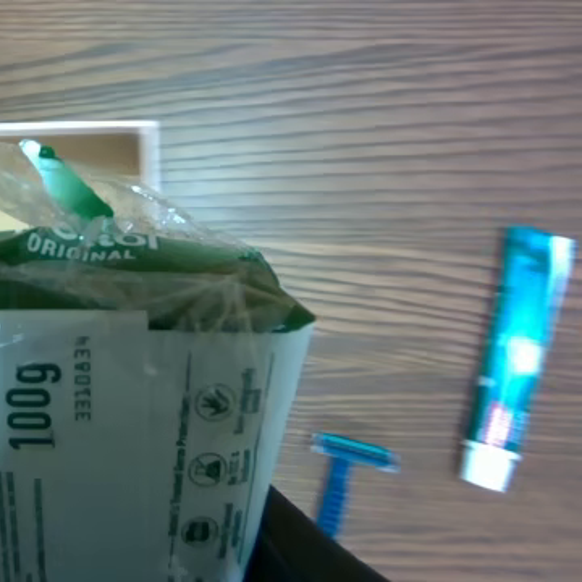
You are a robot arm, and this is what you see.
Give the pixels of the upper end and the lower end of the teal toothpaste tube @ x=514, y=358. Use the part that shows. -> x=546, y=228 and x=484, y=486
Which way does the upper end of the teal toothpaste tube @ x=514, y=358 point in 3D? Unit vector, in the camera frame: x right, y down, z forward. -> x=0.23, y=-0.96, z=0.15
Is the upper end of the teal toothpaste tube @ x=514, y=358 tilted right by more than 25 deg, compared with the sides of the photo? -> nope
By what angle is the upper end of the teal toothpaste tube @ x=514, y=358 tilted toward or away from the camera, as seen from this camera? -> 7 deg away from the camera
